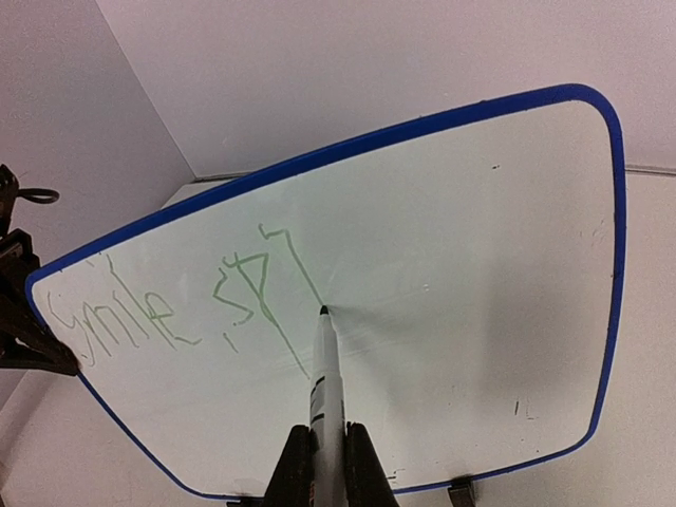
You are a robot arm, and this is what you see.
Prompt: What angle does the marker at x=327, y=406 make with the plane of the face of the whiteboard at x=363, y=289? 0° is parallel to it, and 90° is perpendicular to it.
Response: 79°.

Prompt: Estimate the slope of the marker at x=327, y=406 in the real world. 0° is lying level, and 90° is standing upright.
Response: 21°.

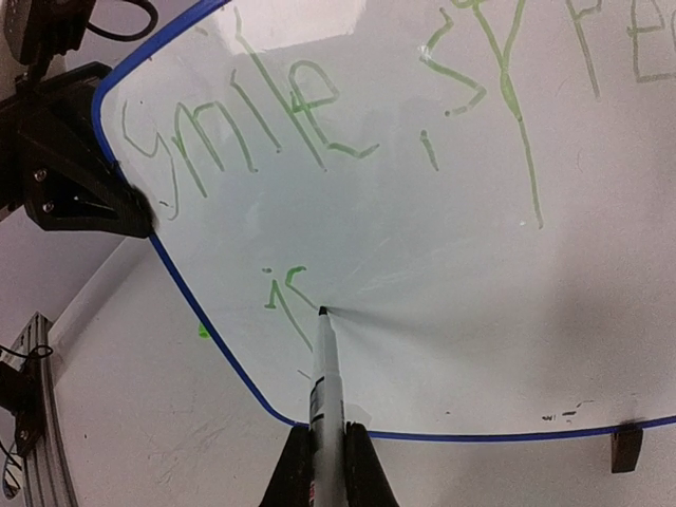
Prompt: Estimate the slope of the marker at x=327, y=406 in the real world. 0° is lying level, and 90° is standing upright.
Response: 18°.

